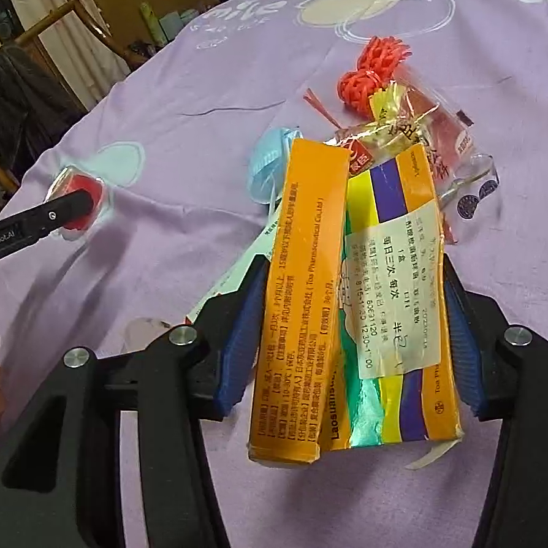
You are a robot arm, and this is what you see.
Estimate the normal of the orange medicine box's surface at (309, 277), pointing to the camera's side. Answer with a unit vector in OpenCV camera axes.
(-0.08, -0.25, -0.97)
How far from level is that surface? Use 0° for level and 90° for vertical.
26 deg
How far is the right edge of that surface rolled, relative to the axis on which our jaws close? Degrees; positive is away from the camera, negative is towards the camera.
6
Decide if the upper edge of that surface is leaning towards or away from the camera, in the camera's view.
away
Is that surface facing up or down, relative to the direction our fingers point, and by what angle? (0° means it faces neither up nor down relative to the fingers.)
up by 45 deg
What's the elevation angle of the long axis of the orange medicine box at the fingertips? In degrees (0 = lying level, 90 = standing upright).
14 deg
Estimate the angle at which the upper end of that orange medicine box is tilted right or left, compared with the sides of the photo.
right by 6 deg
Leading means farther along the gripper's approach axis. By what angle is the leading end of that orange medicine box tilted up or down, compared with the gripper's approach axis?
up by 44 deg
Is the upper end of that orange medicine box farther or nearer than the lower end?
farther
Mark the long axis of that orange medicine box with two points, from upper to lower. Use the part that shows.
(322, 141) and (286, 464)
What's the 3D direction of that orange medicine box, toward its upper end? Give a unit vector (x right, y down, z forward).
(0.15, -0.96, 0.23)
